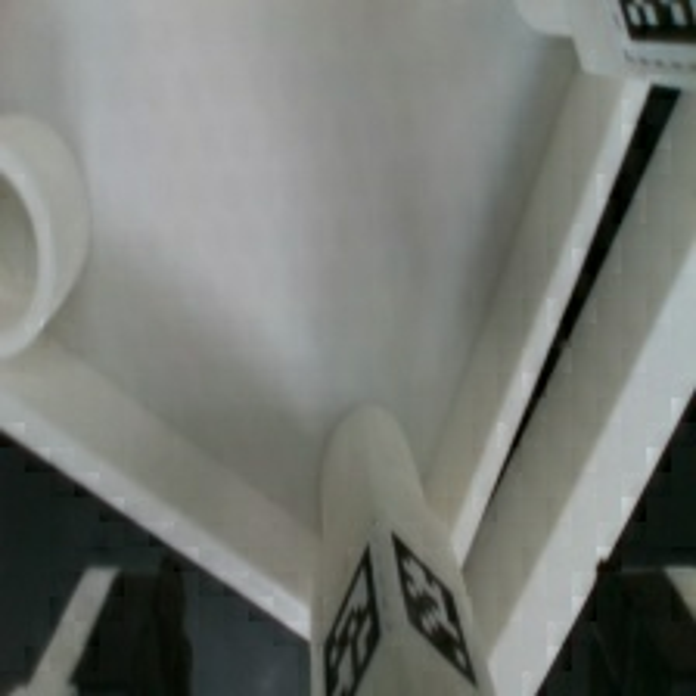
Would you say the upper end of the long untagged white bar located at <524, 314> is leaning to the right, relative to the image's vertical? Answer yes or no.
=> Yes
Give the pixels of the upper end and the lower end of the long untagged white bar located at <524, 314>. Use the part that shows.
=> <617, 62> and <441, 536>
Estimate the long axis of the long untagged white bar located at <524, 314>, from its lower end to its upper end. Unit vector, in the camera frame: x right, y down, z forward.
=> [0.48, -0.85, -0.23]
